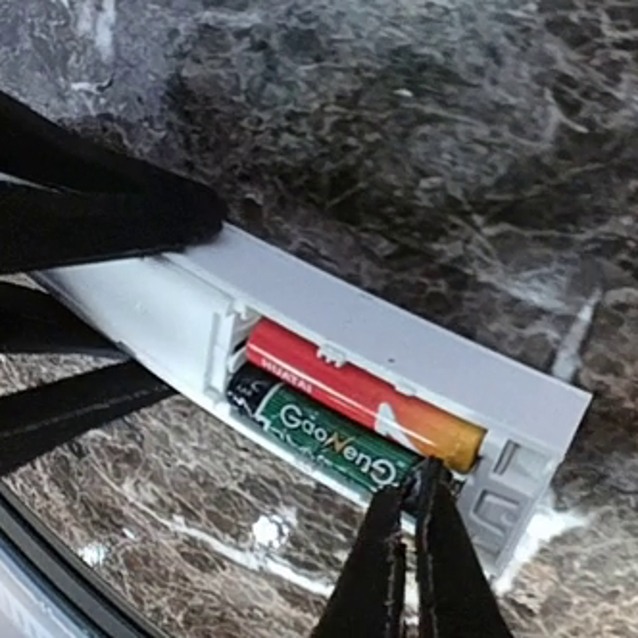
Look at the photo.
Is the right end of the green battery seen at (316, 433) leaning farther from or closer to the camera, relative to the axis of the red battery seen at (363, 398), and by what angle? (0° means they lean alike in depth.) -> 3° closer.
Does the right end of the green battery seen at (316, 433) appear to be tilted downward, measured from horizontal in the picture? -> Yes.
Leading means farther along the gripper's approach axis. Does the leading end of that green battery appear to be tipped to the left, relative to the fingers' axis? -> Yes.
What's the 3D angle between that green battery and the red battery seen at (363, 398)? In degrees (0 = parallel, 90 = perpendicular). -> 4°.
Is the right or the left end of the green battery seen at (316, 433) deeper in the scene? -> Left.
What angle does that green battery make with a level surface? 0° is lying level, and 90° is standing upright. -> 4°.
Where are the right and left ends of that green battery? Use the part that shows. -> (406, 484) and (229, 379)
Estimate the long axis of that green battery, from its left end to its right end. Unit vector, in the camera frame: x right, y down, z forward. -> (0.78, 0.41, -0.47)
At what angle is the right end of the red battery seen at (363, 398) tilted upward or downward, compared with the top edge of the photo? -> 27° down.
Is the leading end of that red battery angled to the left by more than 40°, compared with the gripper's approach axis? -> Yes.
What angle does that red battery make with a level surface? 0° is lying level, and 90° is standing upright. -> 0°.
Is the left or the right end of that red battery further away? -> Left.
